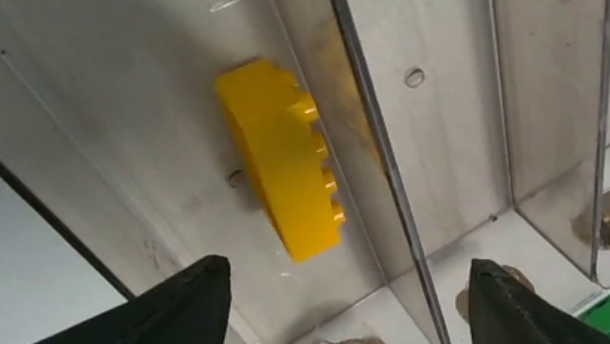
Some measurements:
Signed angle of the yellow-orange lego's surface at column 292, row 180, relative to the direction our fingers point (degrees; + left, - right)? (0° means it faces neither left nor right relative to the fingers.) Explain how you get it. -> Normal (right, down, forward): [0.30, 0.56, -0.77]
Fingers: [0.08, -0.74, 0.67]
Result: -23
